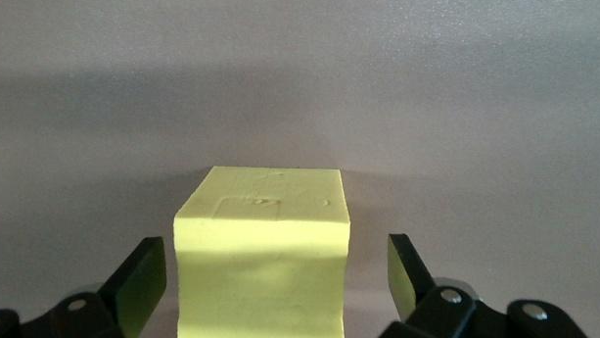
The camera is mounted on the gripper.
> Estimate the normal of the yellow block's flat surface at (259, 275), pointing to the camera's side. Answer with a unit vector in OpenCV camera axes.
(-0.01, 0.29, -0.96)
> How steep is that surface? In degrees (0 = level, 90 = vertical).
1°.
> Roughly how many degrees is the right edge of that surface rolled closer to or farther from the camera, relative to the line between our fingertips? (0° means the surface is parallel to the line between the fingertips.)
1° closer.
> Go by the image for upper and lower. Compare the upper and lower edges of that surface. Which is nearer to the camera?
Upper.
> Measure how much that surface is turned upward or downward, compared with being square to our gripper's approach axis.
0°.
